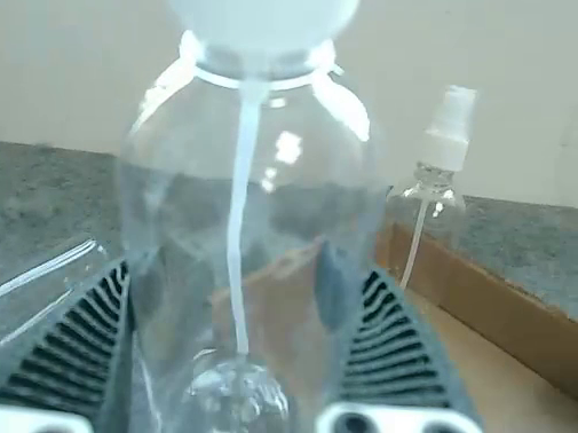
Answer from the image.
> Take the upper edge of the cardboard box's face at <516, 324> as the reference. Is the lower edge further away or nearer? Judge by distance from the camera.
further away
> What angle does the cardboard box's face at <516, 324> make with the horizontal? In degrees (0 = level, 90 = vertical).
82°
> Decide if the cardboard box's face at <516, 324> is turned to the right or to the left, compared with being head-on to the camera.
to the left
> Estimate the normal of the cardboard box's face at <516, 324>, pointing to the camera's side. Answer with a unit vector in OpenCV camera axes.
[-0.76, 0.16, -0.63]
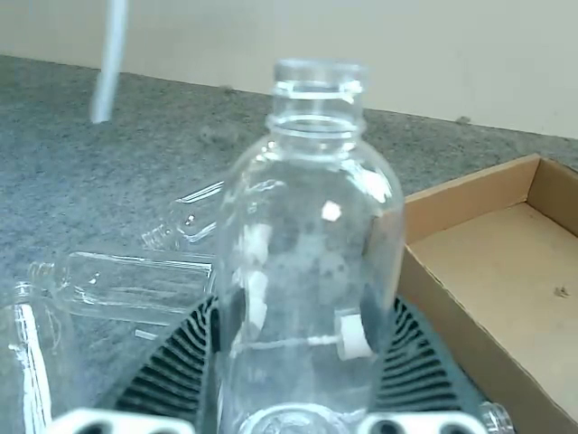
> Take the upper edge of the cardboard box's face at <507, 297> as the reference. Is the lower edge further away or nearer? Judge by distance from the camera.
nearer
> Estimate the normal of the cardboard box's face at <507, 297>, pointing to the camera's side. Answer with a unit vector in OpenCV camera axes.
[-0.01, -0.75, -0.66]
